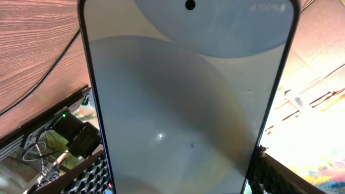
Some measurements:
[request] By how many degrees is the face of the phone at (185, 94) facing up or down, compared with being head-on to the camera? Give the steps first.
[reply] Normal (right, down, forward): (-0.04, 0.39, -0.92)
Result: 22 degrees down
